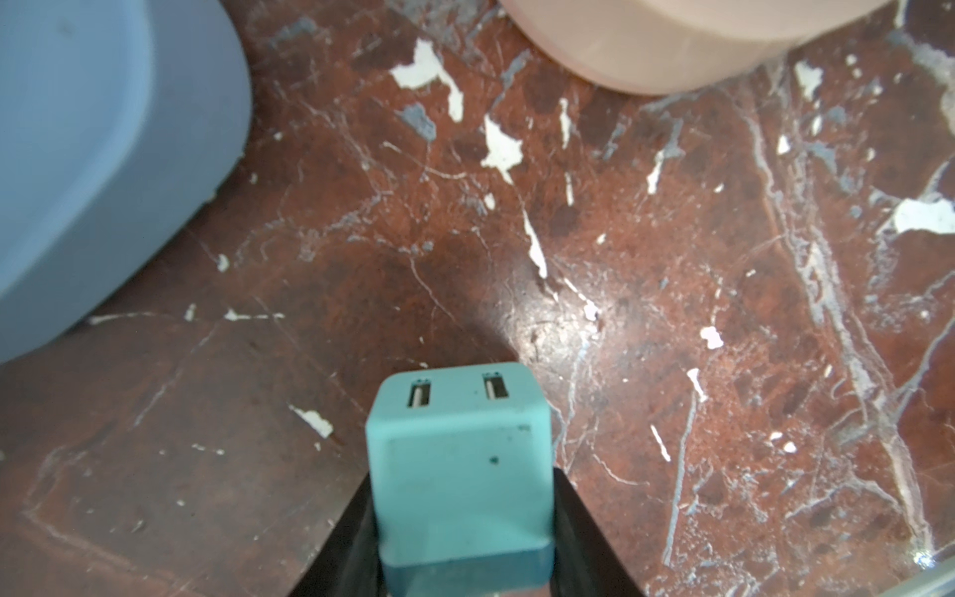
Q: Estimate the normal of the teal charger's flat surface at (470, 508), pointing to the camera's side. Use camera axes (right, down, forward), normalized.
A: [0.09, 0.17, -0.98]
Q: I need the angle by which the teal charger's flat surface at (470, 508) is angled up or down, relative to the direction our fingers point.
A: up by 17 degrees
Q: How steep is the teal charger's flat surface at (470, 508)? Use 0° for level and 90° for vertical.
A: 6 degrees
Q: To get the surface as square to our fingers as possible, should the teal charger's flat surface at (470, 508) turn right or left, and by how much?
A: turn it left by 4 degrees
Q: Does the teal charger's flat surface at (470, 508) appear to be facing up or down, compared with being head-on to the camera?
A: down
